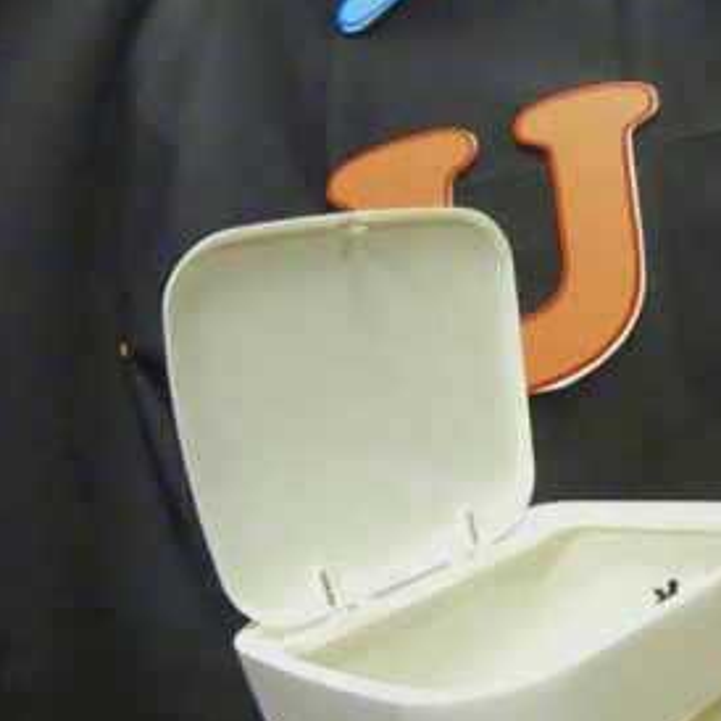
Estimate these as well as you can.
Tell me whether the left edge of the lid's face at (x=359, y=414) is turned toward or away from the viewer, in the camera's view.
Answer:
toward
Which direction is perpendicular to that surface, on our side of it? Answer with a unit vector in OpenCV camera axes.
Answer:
[0.53, -0.11, -0.84]
